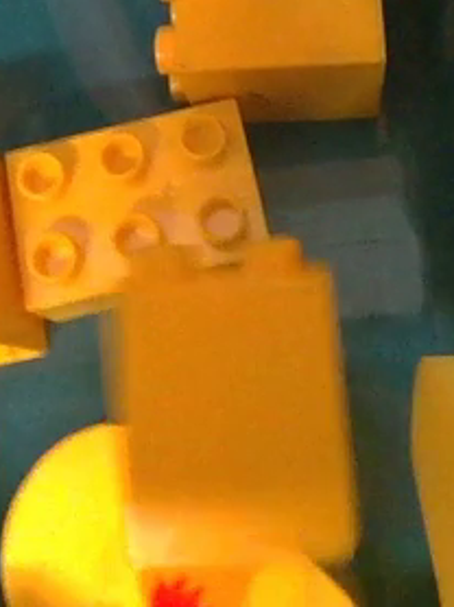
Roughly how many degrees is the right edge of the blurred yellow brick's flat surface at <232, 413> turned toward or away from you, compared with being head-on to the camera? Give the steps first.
Normal (right, down, forward): x=-0.12, y=-0.06, z=-0.99
Result: 7 degrees toward me
